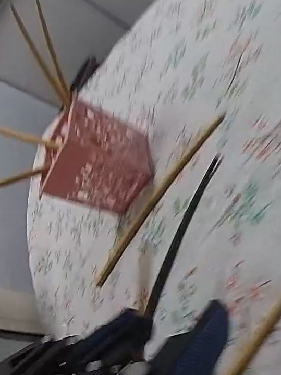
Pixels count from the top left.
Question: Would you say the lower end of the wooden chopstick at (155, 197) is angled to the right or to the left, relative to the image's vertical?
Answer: Left.

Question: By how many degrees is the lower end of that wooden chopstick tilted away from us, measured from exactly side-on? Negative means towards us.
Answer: 34

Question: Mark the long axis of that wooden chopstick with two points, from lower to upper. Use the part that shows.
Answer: (97, 286) and (224, 114)

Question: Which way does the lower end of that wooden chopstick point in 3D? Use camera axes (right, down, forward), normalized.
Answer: [-0.52, 0.69, 0.51]

